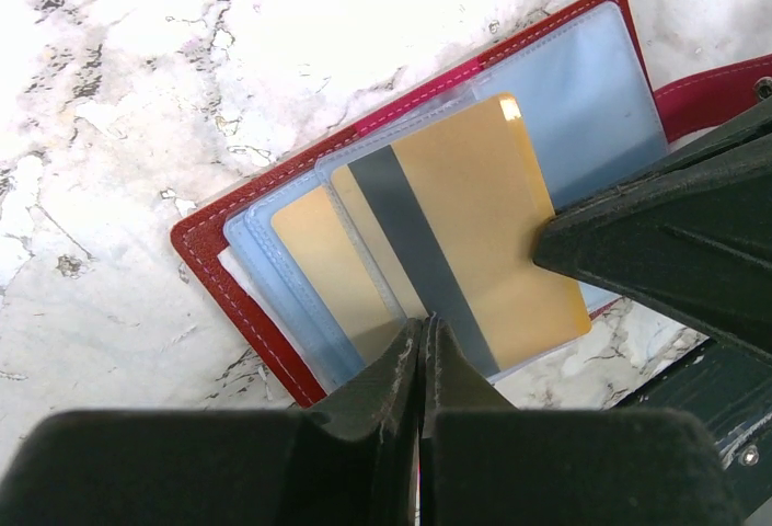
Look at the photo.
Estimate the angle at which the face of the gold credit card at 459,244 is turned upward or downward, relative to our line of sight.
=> 16 degrees down
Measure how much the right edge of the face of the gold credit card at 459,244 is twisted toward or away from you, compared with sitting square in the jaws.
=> 11 degrees away
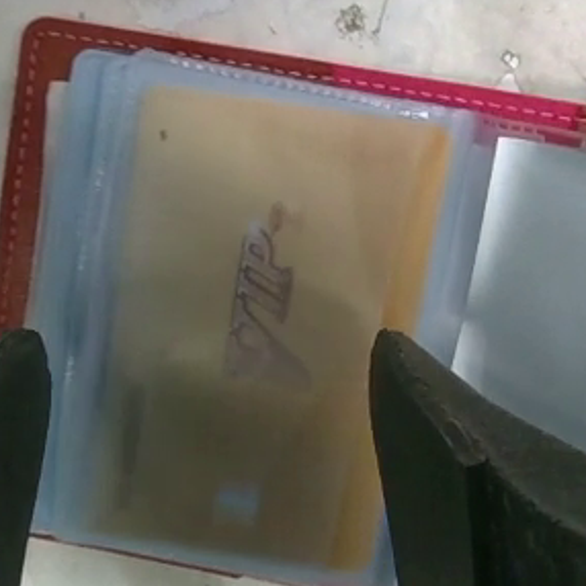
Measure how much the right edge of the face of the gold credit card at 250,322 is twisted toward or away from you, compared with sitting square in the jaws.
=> 5 degrees toward
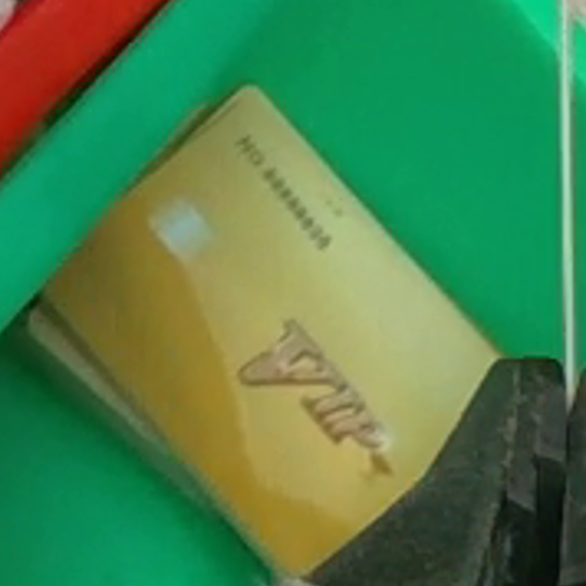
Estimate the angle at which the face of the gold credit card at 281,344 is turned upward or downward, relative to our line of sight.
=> 11 degrees up
